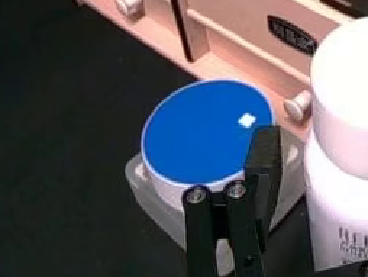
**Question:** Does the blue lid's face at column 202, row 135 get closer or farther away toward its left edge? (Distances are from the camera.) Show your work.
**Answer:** Normal (right, down, forward): (-0.22, -0.62, -0.76)
Result: farther away

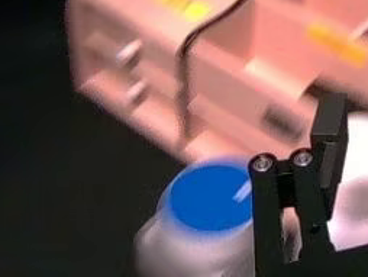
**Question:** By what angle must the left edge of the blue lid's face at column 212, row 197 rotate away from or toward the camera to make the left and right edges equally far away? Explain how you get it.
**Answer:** Normal (right, down, forward): (-0.08, -0.71, -0.70)
Result: turn it 5 degrees toward the camera

